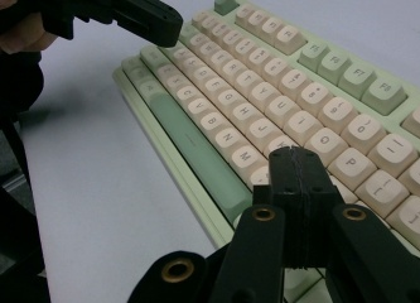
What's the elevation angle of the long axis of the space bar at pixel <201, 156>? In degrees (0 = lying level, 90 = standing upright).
0 deg.
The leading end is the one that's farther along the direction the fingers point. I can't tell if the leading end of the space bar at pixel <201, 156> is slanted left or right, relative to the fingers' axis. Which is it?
Left.
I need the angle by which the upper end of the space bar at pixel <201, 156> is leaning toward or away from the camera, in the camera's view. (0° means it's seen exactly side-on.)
45 deg away.
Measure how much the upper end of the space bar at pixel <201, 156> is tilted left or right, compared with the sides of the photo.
37 deg left.
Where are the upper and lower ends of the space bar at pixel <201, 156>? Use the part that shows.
<156, 97> and <243, 213>
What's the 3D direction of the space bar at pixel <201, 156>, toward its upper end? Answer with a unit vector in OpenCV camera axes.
[-0.46, -0.59, 0.66]
